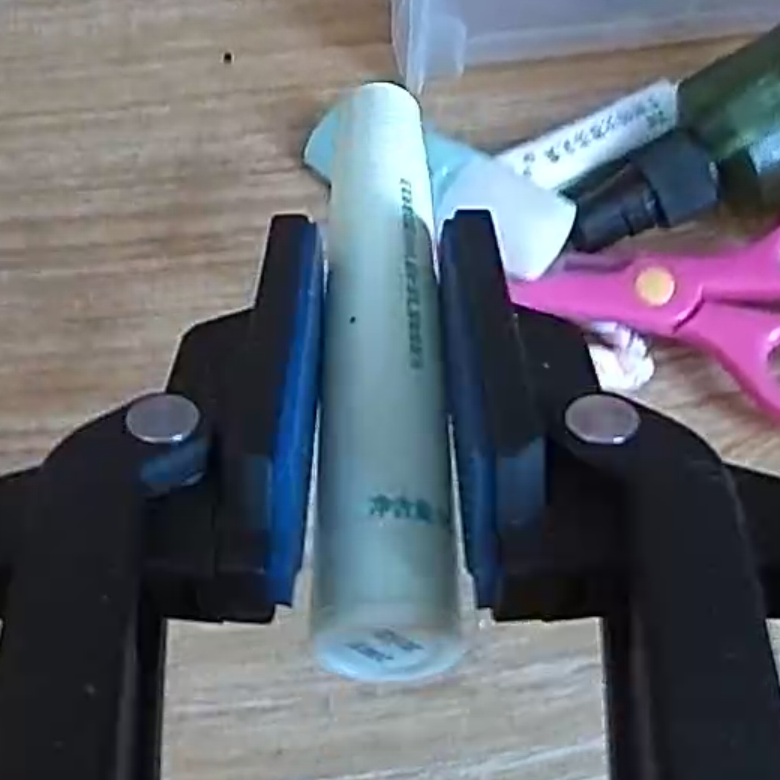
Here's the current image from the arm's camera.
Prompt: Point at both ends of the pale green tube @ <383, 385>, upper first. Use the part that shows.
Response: <378, 83> and <389, 683>

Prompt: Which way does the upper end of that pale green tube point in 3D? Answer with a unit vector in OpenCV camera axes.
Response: (-0.02, -0.79, 0.61)

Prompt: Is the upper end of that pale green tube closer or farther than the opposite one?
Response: farther

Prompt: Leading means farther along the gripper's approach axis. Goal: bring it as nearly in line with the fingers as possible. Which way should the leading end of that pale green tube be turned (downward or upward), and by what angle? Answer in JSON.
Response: {"turn": "down", "degrees": 14}

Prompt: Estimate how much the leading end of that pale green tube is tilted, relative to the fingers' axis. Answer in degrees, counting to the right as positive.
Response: 0

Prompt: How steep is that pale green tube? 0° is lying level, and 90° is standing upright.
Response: 13 degrees

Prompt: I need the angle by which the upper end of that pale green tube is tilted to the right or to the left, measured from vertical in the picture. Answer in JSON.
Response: {"direction": "left", "degrees": 1}

